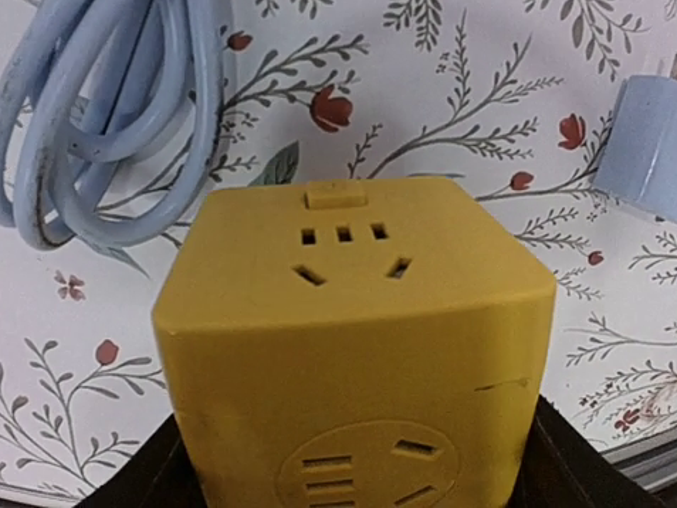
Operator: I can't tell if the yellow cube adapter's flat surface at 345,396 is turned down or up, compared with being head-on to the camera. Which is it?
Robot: Down
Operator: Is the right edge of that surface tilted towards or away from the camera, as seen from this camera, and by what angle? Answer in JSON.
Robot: {"direction": "away", "degrees": 9}
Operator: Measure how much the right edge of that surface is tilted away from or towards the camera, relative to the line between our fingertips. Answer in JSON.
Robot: {"direction": "away", "degrees": 8}
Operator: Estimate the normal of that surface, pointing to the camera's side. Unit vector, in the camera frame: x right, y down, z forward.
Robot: [0.10, 0.38, -0.92]
